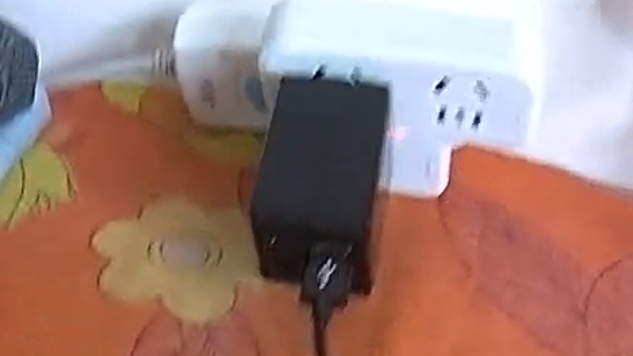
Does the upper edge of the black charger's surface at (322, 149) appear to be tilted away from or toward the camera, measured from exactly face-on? away
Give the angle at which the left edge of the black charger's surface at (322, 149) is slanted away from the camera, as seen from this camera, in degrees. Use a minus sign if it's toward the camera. 3
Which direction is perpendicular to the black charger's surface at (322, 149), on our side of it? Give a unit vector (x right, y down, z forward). (-0.04, -0.65, -0.76)
